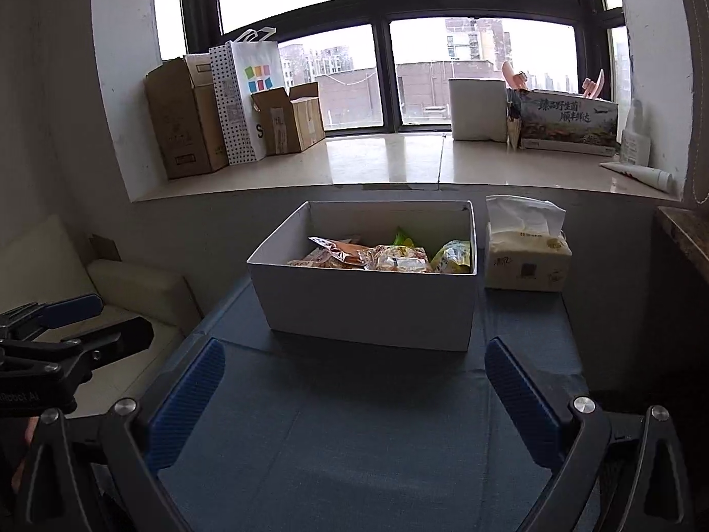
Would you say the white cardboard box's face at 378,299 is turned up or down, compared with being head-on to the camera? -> down
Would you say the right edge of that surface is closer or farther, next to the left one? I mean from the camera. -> closer
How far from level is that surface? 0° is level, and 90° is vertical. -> 90°
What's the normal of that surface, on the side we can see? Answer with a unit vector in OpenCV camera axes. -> (-0.27, 0.55, -0.79)
